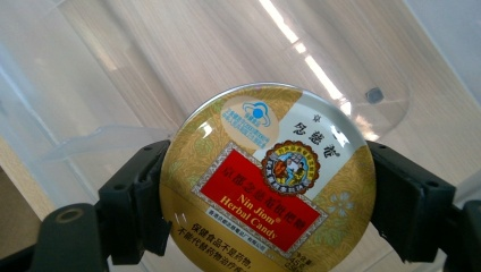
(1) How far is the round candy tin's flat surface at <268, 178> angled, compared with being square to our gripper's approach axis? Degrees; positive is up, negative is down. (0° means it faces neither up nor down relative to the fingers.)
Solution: 9
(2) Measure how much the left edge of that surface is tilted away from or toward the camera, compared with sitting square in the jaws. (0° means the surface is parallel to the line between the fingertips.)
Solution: 0°
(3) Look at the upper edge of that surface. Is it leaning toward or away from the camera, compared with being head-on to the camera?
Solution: Toward
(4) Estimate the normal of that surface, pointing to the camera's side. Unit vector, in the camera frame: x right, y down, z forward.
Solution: [0.01, 0.15, -0.99]
